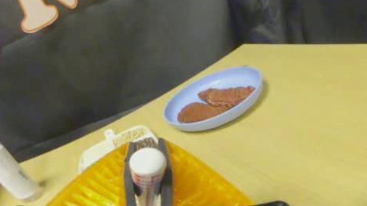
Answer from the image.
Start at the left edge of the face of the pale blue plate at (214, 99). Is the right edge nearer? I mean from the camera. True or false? true
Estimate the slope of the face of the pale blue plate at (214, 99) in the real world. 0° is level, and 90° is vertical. 2°
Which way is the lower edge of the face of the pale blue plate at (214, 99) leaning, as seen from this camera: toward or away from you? toward
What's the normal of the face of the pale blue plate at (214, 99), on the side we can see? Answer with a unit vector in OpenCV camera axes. [-0.46, -0.78, -0.44]
